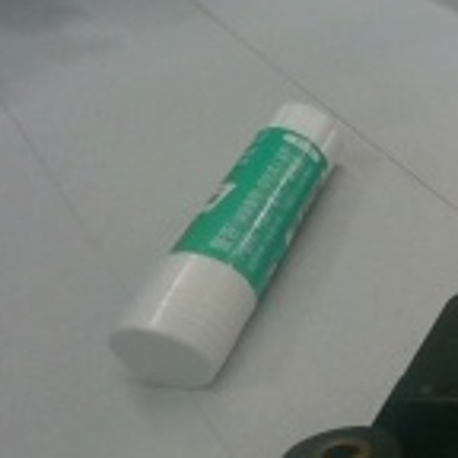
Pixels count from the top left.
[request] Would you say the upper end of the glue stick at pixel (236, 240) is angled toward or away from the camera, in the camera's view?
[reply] away from the camera
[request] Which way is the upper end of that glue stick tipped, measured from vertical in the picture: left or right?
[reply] right
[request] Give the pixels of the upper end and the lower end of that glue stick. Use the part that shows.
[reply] (320, 110) and (145, 380)
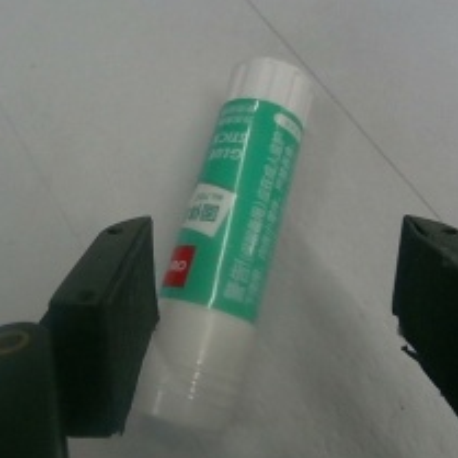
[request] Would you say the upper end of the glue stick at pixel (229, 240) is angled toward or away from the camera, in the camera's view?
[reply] away from the camera
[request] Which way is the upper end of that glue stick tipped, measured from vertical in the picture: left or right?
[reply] right
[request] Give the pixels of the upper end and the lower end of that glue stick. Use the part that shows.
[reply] (275, 59) and (182, 424)
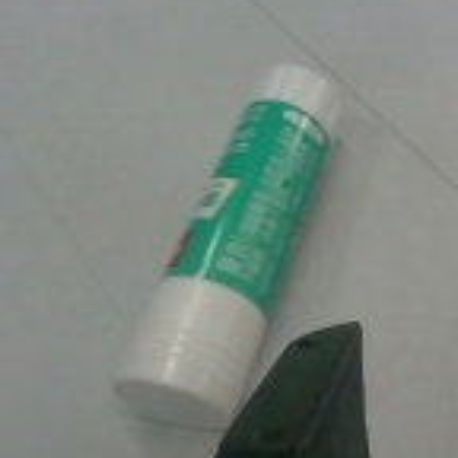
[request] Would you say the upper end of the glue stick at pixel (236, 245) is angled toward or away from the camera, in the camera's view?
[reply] away from the camera
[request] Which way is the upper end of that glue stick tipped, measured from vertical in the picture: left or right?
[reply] right
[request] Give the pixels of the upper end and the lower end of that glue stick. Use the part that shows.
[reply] (308, 70) and (164, 421)
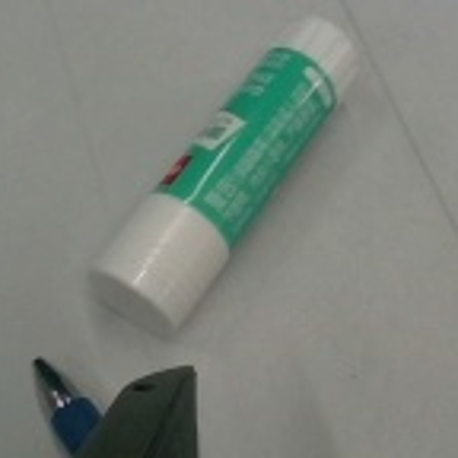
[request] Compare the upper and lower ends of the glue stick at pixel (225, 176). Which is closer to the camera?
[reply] the lower end
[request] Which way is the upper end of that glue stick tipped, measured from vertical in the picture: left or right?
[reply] right
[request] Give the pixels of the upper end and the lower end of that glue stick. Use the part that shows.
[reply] (337, 29) and (121, 313)
